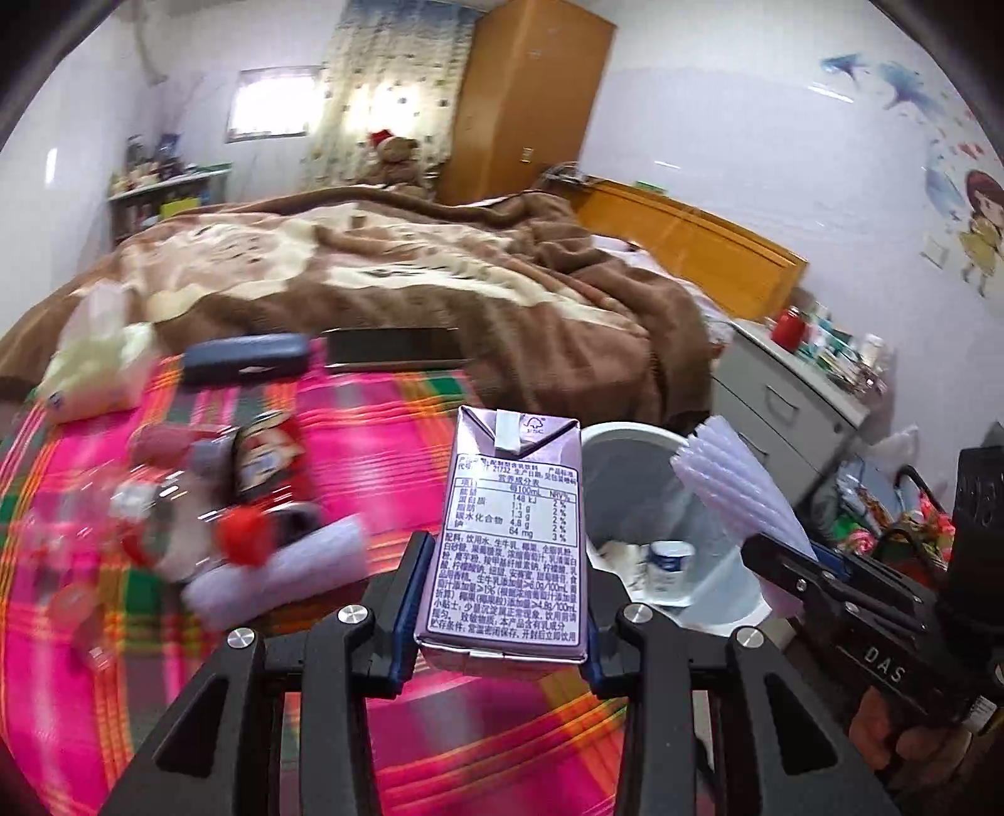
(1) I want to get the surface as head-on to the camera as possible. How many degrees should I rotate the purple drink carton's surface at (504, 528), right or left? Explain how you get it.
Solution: Normal (right, down, forward): [0.09, -0.70, -0.71]
Result: Turn it 6° left.
